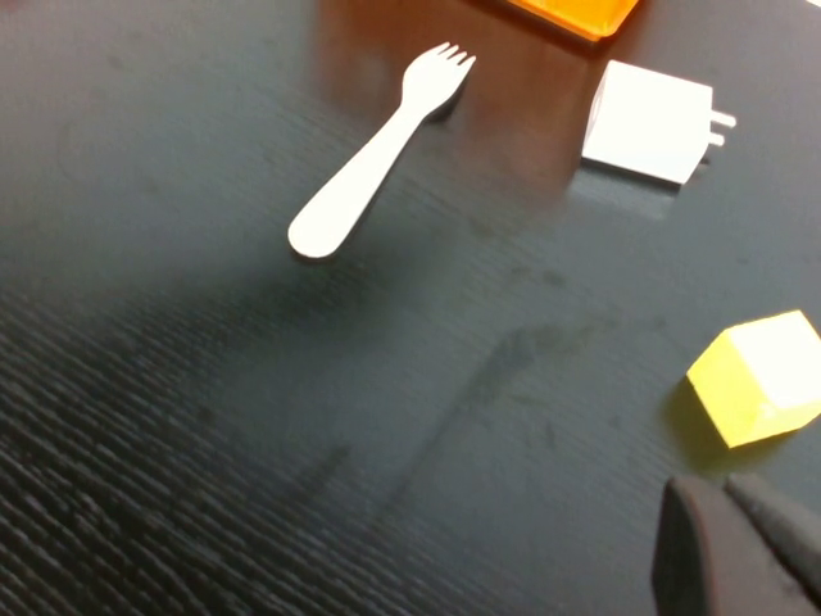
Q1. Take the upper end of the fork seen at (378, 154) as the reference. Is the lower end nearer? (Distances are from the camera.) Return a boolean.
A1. True

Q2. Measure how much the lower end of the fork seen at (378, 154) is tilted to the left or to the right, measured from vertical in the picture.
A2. 37° to the left

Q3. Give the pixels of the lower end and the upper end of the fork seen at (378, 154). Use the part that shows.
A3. (301, 255) and (460, 45)

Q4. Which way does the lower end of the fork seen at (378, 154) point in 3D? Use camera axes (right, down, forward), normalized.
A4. [-0.44, 0.71, -0.55]

